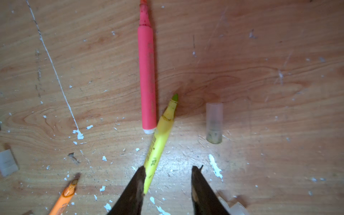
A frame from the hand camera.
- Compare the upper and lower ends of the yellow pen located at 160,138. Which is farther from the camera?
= lower
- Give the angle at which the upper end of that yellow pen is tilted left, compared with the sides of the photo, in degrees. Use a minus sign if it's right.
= -19
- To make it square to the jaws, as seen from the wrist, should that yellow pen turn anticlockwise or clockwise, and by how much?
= turn it anticlockwise by 21 degrees
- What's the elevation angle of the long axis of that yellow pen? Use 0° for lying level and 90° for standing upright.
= 4 degrees
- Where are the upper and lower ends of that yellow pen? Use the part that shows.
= 176,93 and 141,192
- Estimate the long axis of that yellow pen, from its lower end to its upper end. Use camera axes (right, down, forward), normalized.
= x=0.34, y=-0.93, z=-0.17
